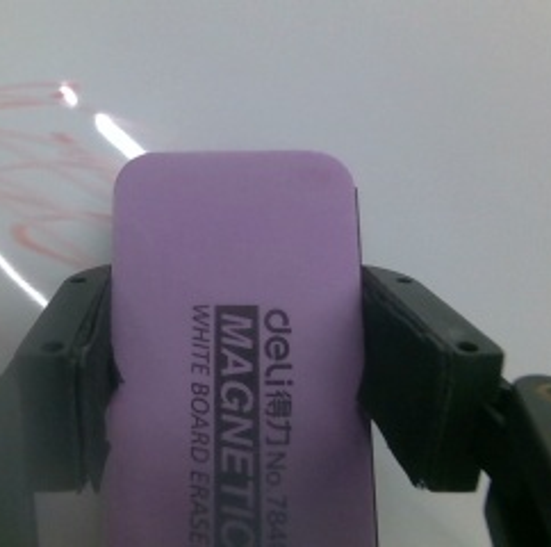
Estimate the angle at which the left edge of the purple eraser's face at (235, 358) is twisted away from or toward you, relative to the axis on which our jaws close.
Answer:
away by 2 degrees
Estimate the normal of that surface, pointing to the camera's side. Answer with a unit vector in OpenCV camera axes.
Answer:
x=0.14, y=-0.13, z=-0.98
